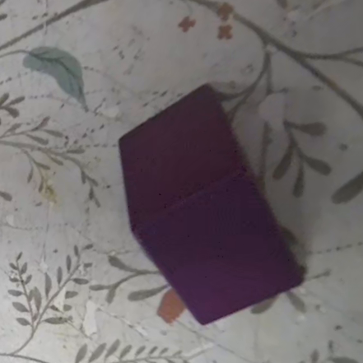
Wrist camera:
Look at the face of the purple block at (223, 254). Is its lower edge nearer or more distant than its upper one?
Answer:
More distant
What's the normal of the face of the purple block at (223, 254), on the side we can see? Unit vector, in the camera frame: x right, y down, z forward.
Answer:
x=0.20, y=0.57, z=-0.80
